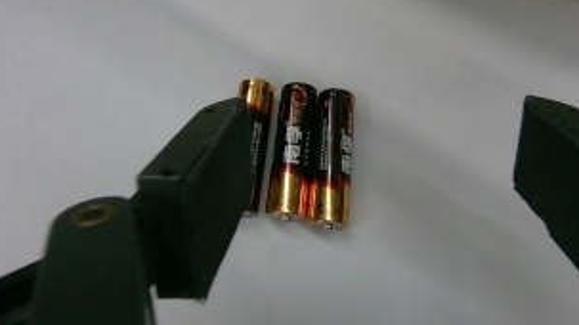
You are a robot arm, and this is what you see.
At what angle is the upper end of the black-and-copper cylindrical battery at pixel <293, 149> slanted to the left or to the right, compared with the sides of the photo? 7 degrees to the right
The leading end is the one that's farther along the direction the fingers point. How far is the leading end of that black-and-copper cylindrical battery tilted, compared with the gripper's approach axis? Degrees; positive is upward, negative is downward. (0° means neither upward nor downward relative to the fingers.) 48
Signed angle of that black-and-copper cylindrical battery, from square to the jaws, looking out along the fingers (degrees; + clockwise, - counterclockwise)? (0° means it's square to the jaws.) 5
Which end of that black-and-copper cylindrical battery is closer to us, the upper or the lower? the lower end
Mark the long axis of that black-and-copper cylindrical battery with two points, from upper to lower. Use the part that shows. <301, 83> and <285, 219>
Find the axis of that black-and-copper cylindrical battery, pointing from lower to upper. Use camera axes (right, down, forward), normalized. (0.11, -0.96, 0.26)
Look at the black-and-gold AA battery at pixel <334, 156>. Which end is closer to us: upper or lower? the lower end
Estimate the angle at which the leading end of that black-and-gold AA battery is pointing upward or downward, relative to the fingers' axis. 50 degrees upward
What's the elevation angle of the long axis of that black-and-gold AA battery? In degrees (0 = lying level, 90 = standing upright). 3 degrees
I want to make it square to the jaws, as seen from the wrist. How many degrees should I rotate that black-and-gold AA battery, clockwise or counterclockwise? turn it 5 degrees counterclockwise
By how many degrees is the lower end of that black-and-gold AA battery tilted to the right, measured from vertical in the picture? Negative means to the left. -5
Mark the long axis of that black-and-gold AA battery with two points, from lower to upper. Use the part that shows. <328, 227> and <339, 89>
